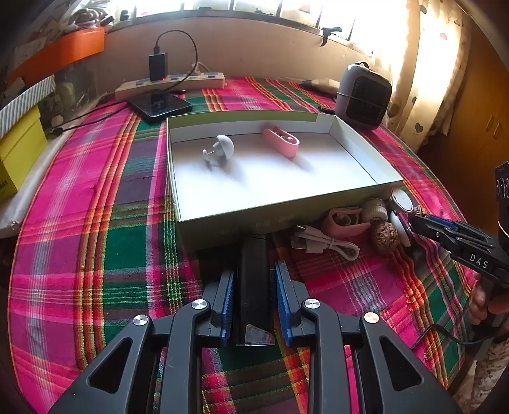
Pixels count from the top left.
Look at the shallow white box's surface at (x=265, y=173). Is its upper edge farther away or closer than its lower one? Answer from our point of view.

farther away

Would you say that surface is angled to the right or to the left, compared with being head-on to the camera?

right

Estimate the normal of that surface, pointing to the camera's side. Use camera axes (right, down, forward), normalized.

(0.15, -0.63, -0.76)

